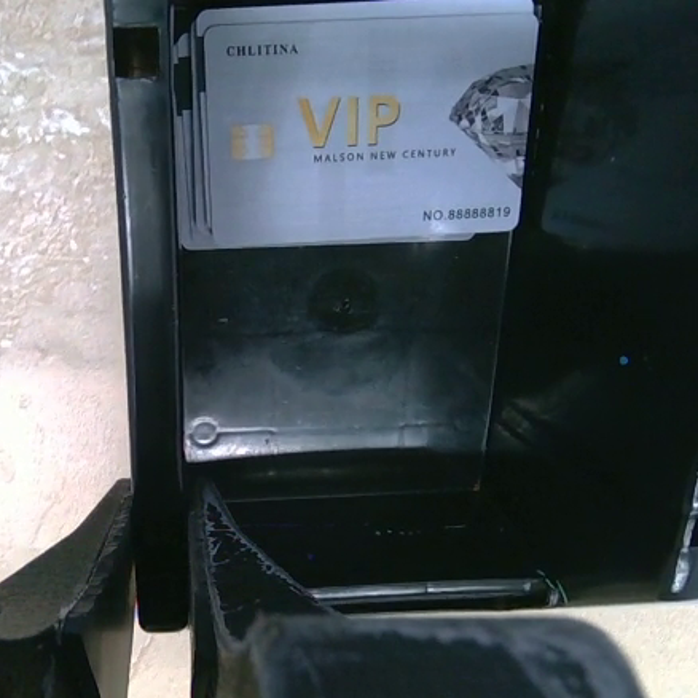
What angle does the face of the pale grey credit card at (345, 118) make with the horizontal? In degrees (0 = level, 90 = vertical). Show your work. Normal (right, down, forward): x=0.28, y=0.31, z=-0.91
Up: x=0.27, y=0.26, z=-0.93
Result: 3 deg
